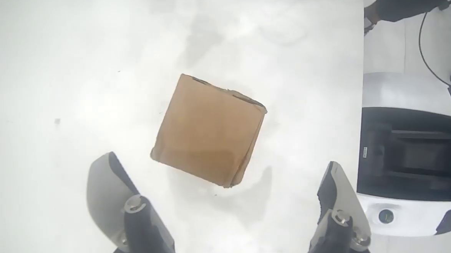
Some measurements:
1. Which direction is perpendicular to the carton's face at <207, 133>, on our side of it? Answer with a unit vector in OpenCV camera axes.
x=-0.02, y=-0.14, z=-0.99
